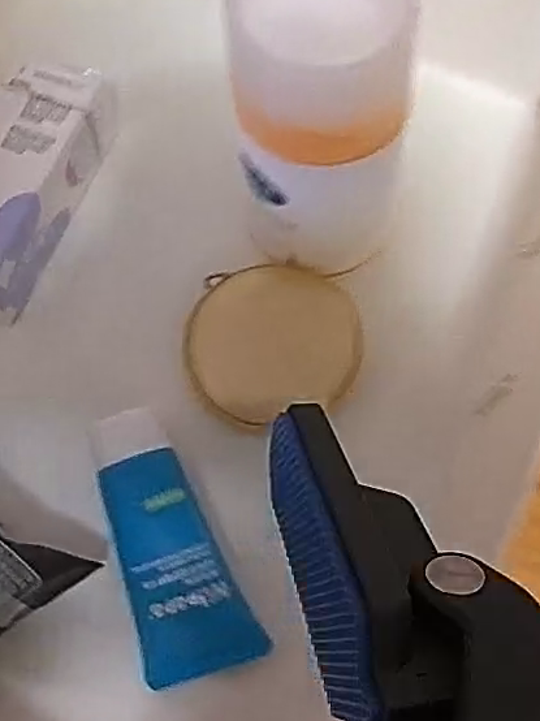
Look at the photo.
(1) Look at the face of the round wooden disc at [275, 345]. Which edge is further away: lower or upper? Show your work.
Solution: Normal (right, down, forward): (-0.01, -0.32, -0.95)
Result: the upper edge
